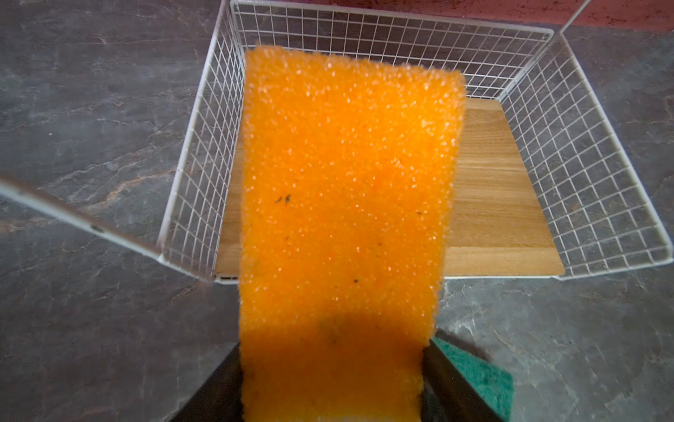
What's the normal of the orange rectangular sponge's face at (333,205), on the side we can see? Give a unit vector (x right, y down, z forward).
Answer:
[0.11, 0.09, -0.99]
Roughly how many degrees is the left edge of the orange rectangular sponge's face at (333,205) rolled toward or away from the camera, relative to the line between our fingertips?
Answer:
5 degrees toward
